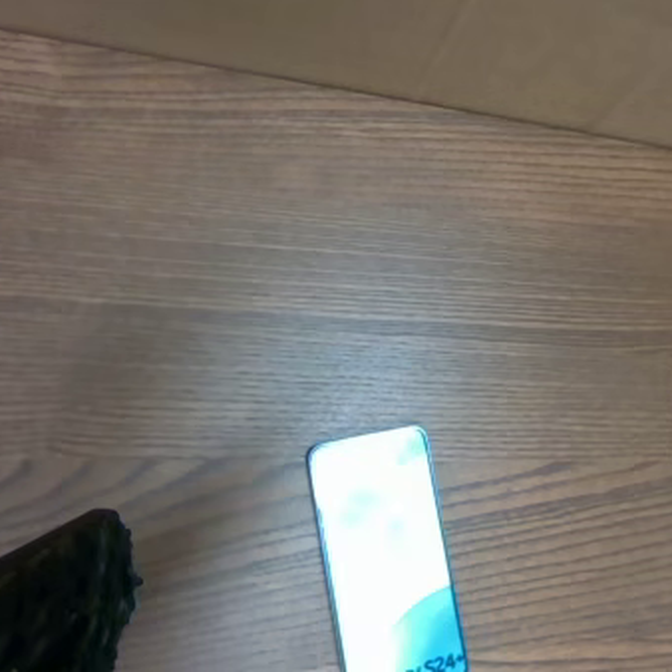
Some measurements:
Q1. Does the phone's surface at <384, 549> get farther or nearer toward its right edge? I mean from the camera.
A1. Farther

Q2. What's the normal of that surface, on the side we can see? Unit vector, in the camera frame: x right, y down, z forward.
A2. (0.15, -0.15, -0.98)

